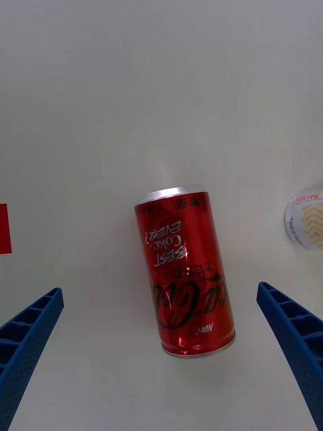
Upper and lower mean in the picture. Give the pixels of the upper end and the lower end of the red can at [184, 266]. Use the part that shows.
[172, 187] and [198, 355]

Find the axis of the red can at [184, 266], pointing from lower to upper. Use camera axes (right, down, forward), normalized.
x=-0.15, y=-0.99, z=0.02

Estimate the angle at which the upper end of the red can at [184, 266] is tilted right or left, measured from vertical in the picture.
9° left

